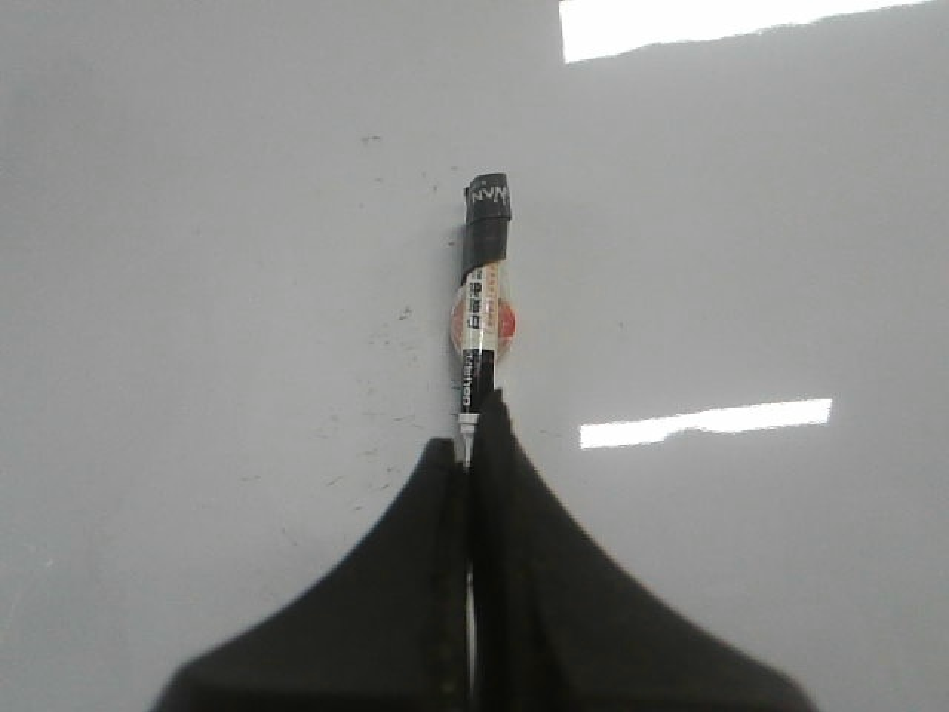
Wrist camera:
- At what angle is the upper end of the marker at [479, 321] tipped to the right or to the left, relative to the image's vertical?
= right by 4°
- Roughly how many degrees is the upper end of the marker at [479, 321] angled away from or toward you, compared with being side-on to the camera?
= away by 10°
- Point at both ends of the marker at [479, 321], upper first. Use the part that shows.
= [490, 173] and [468, 469]
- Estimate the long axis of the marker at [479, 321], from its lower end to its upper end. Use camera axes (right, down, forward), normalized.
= [0.07, -0.99, 0.11]
